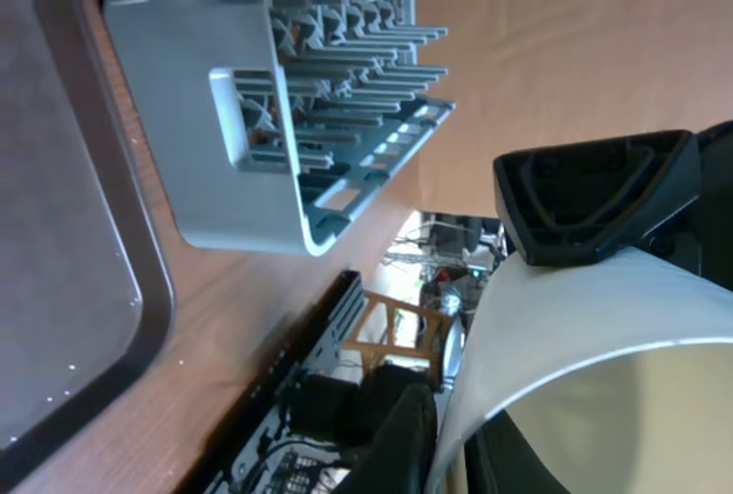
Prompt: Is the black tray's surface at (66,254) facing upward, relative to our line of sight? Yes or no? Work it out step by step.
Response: Normal (right, down, forward): [0.92, 0.14, -0.37]
Result: no

